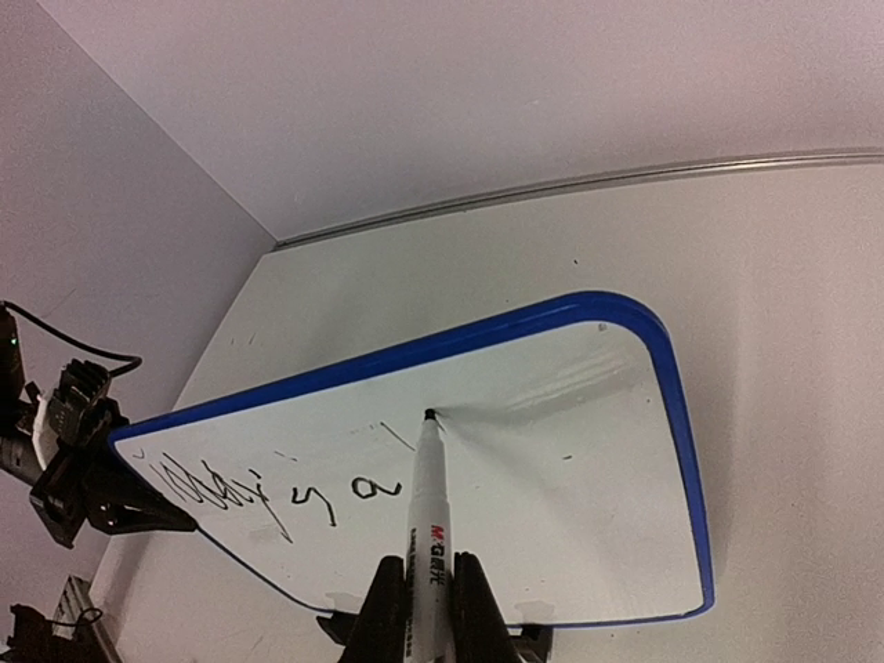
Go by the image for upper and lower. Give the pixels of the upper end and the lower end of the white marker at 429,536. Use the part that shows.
431,410 and 427,662
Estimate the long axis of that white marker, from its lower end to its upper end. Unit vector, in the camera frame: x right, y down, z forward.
[-0.01, -0.34, 0.94]
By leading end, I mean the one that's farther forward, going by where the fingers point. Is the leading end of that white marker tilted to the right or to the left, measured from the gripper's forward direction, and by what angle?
Right by 1 deg
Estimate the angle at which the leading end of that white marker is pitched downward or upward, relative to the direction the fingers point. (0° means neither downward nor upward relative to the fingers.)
Down by 6 deg
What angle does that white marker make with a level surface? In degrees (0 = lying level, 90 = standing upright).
24 deg
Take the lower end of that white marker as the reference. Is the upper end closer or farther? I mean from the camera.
Farther
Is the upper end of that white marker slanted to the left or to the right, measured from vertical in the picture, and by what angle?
Right by 1 deg
